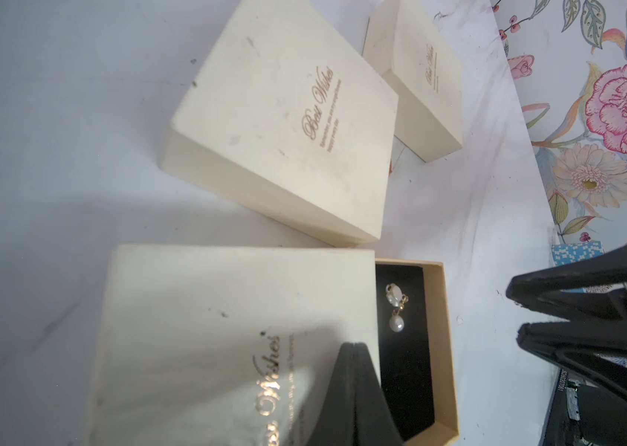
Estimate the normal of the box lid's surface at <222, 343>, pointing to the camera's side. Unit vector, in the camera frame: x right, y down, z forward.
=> (0.48, -0.16, -0.86)
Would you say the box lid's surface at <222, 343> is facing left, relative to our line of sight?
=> nope
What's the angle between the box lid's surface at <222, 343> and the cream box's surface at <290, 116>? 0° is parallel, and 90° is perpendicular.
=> 3 deg
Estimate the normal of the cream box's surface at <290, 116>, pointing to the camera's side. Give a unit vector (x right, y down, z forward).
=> (0.51, -0.18, -0.84)
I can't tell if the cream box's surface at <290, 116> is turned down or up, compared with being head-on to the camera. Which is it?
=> up
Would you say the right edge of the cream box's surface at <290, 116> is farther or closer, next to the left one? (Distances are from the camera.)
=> farther
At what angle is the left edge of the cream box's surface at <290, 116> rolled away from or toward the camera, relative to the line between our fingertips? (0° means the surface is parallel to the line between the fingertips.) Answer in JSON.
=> {"direction": "toward", "degrees": 40}
